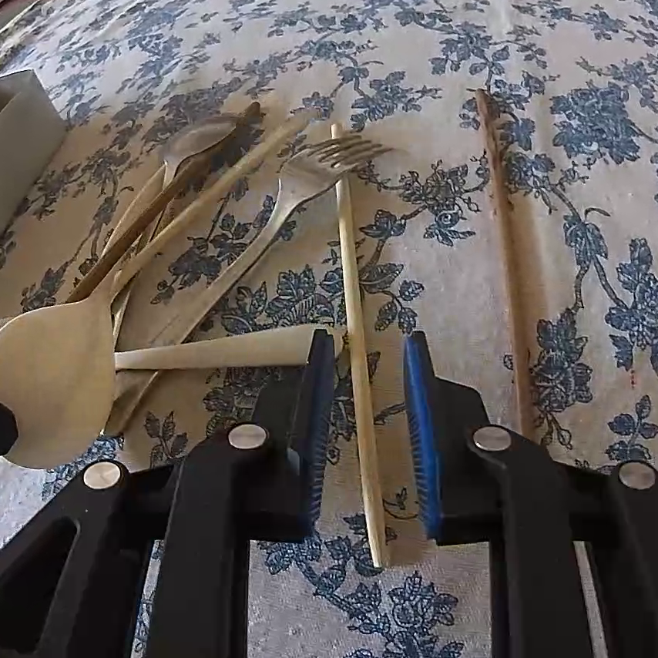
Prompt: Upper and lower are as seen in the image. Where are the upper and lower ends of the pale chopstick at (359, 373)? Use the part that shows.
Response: (342, 174) and (379, 568)

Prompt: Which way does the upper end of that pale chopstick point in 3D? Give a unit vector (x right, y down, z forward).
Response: [-0.05, -0.88, 0.47]

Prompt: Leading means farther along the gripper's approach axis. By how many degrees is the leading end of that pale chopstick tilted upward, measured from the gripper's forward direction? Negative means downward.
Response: 36

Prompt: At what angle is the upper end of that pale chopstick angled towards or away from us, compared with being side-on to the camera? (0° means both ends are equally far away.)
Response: 27 deg away from us

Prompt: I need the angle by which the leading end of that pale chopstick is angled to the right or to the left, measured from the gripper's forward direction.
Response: 7 deg to the left

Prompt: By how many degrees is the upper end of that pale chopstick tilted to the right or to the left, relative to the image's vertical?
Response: 5 deg to the left

